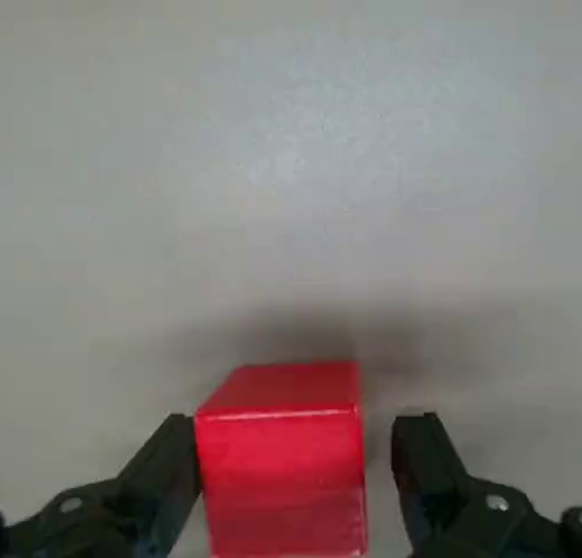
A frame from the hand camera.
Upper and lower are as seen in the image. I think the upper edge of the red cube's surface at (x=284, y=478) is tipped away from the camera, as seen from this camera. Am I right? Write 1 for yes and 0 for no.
0
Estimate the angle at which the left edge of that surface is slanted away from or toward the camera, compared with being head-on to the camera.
7° away from the camera
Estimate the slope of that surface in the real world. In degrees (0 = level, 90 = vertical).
2°
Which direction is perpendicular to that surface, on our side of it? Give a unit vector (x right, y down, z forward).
x=-0.11, y=0.07, z=-0.99
